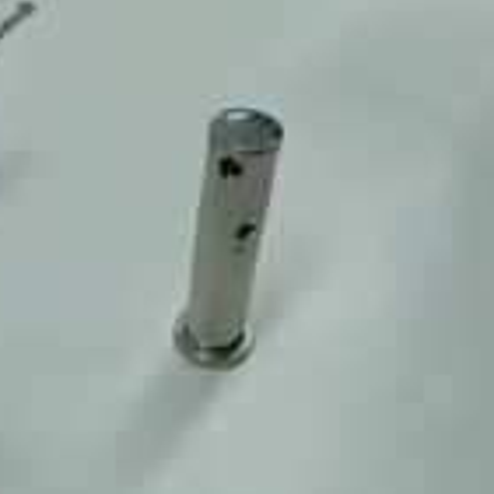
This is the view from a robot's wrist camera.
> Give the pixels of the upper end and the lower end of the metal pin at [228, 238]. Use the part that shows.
[250, 109] and [207, 367]
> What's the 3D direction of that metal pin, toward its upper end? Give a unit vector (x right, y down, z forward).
(0.13, -0.69, -0.71)
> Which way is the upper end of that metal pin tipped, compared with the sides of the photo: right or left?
right
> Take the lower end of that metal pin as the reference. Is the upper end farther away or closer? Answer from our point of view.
closer
